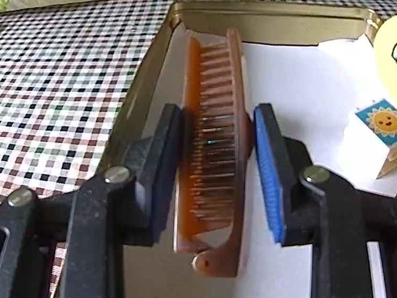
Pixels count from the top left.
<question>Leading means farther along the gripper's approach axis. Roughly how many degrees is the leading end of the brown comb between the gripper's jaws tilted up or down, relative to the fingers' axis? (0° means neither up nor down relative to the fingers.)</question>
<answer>Up by 39 degrees.</answer>
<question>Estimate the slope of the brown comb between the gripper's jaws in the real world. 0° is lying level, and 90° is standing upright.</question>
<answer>24 degrees.</answer>
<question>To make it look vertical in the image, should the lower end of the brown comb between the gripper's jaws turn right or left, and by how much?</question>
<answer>Turn it right by 3 degrees.</answer>
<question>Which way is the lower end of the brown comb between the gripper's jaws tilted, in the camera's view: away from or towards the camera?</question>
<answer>Towards.</answer>
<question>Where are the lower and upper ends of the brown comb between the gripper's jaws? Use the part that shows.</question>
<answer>206,276 and 220,28</answer>
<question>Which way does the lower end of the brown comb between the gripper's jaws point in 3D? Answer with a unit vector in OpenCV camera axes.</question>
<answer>[-0.08, 0.96, -0.25]</answer>
